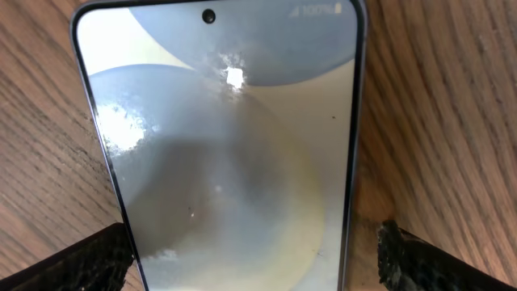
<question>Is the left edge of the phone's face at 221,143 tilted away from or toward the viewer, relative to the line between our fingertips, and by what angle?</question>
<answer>Away by 2°.</answer>
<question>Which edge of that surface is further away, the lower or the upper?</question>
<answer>Lower.</answer>
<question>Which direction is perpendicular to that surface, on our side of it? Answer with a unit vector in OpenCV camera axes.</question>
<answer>[-0.04, 0.36, -0.93]</answer>
